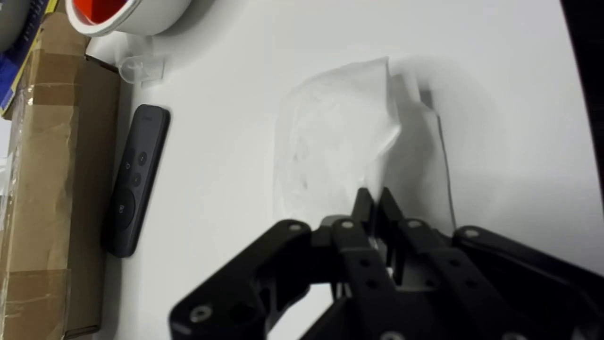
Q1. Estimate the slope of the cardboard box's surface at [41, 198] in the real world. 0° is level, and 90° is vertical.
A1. 46 degrees

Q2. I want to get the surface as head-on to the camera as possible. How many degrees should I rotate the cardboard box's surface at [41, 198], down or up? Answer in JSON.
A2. {"turn": "down", "degrees": 8}

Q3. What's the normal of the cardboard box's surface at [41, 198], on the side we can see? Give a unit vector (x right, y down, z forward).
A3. (0.24, -0.20, -0.95)

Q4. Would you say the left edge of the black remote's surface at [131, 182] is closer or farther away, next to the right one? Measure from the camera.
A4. farther away

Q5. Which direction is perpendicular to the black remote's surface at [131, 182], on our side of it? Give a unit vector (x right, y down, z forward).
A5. (-0.51, -0.16, -0.85)

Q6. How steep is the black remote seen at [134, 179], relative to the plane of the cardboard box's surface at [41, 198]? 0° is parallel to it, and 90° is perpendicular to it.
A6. 12 degrees

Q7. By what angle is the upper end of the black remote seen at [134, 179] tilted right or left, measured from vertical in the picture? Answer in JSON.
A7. {"direction": "right", "degrees": 15}

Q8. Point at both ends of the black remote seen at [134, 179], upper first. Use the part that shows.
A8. [154, 105] and [114, 256]

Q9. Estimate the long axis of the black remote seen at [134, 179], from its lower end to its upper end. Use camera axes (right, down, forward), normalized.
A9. (0.23, -0.97, 0.05)

